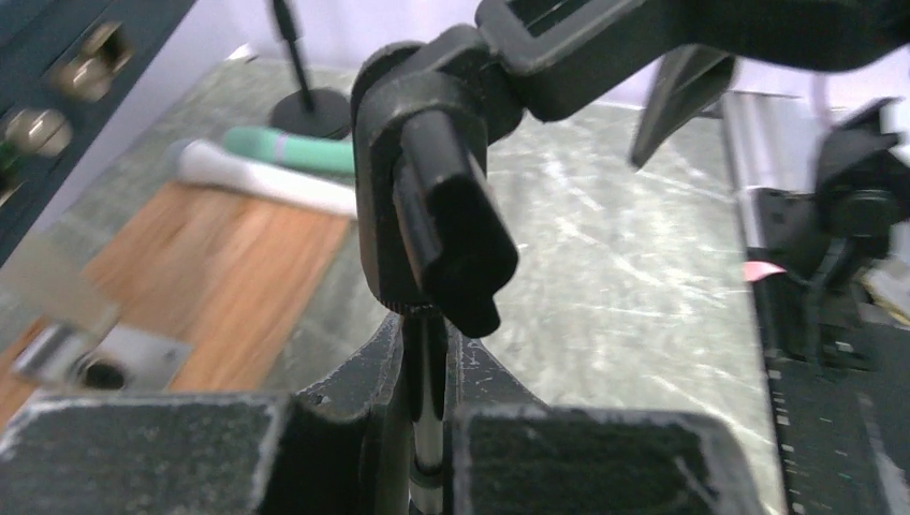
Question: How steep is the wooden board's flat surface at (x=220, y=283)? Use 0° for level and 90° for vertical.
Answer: 1°

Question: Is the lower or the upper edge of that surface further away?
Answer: Upper

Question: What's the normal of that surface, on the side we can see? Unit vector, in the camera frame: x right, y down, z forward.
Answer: (-0.01, -0.61, -0.79)

